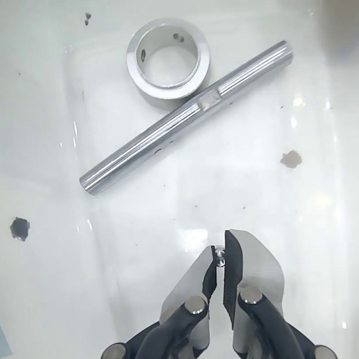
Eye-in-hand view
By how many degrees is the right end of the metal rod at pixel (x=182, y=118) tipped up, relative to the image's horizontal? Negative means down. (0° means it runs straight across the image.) 35
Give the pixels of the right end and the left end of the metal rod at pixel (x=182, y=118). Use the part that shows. (x=290, y=46) and (x=85, y=190)
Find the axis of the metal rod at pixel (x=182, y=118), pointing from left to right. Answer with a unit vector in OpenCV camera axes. (0.80, -0.59, -0.08)
